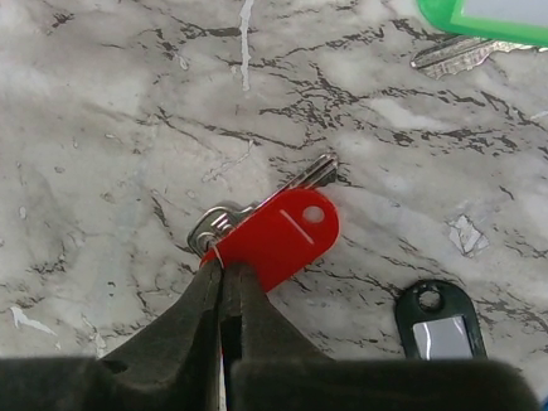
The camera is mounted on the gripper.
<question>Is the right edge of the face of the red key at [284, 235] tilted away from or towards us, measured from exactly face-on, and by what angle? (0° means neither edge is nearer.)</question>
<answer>5 degrees towards</answer>
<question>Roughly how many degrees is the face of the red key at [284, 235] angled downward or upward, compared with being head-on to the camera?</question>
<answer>16 degrees down</answer>
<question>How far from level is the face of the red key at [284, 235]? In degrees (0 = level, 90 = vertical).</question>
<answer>8 degrees</answer>
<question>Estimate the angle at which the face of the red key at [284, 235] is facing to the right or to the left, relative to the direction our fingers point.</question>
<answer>13 degrees left</answer>
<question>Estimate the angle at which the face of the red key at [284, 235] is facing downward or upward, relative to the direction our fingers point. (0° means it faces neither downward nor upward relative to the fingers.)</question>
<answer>37 degrees up</answer>
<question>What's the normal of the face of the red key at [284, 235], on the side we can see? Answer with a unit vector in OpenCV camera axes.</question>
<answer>[-0.11, 0.22, -0.97]</answer>
